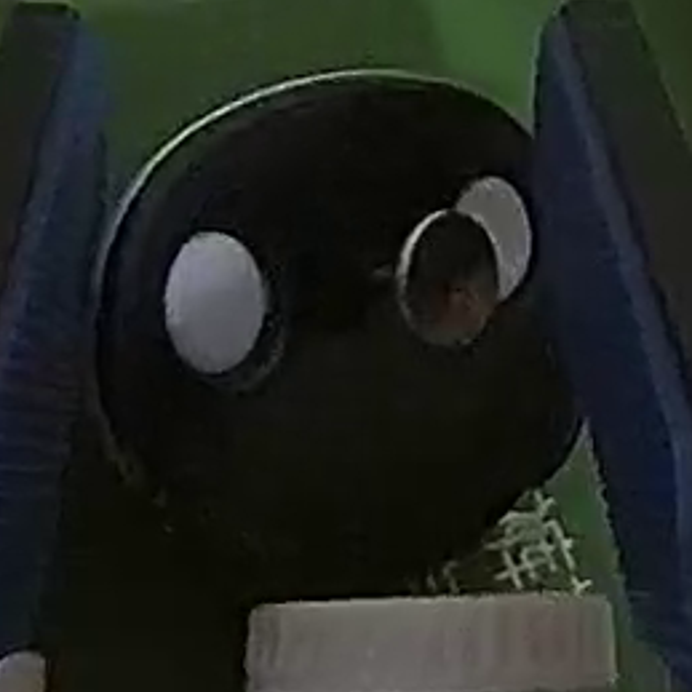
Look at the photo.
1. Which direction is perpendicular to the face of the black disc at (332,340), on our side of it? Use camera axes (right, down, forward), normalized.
(0.24, 0.10, -0.97)
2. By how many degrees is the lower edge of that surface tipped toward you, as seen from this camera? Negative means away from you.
-6
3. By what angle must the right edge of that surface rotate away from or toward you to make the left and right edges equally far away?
turn it 14° toward me
